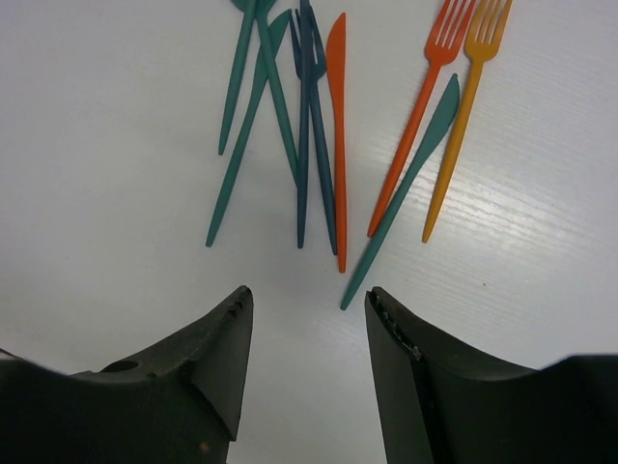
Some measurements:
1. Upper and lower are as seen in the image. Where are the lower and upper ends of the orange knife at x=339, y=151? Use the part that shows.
x=343, y=273 and x=334, y=13
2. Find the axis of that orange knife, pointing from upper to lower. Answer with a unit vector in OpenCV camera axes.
x=0.04, y=0.99, z=0.10
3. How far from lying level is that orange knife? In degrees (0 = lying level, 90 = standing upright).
1 deg.
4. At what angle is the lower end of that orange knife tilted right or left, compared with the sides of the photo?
Right by 2 deg.
